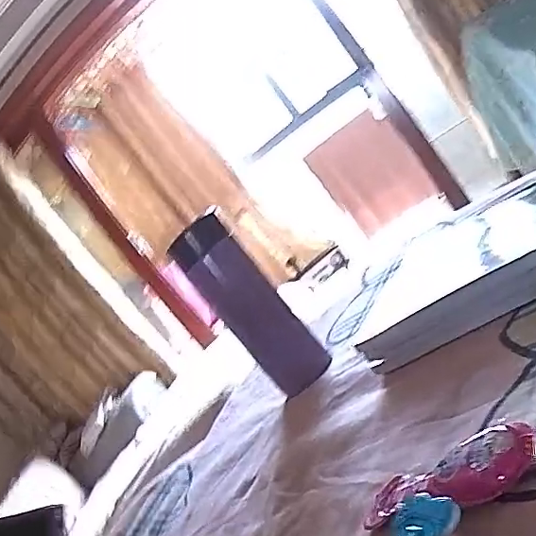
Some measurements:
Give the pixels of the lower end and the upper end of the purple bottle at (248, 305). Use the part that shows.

(313, 382) and (187, 227)

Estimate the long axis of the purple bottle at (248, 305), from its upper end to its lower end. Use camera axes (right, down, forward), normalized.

x=0.64, y=0.77, z=-0.01

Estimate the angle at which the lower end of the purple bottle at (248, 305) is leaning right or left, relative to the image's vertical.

39 degrees right

